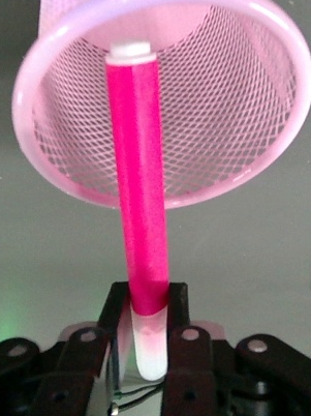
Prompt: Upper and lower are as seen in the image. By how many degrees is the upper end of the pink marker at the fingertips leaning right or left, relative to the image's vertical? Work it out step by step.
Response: Ends: upper (133, 41); lower (153, 379)
Result: 3° left.

